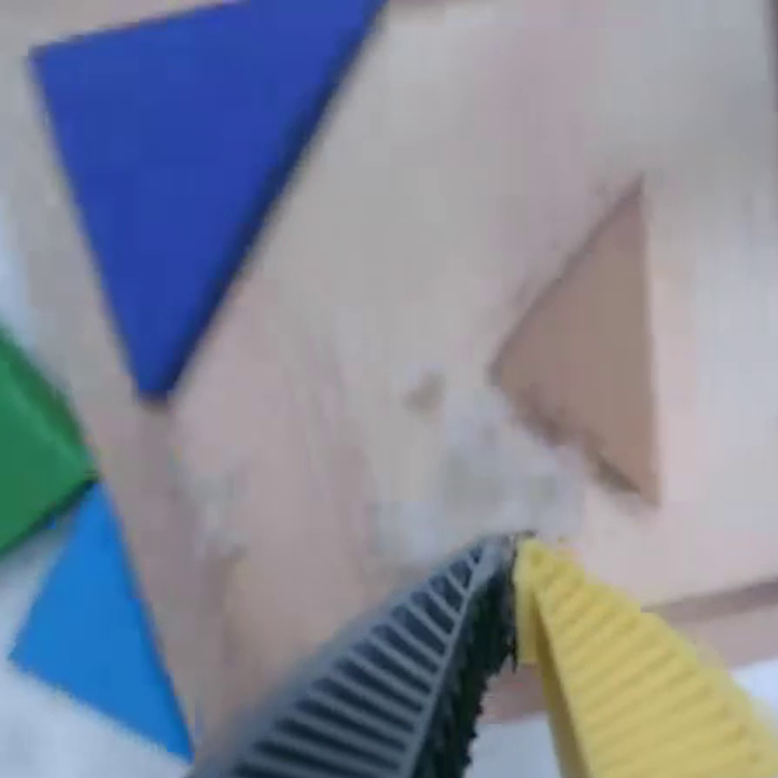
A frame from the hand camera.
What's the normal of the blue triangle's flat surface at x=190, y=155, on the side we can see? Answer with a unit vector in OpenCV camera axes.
(-0.19, 0.27, -0.94)
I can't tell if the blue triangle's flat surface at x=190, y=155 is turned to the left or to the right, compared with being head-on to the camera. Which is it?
Left
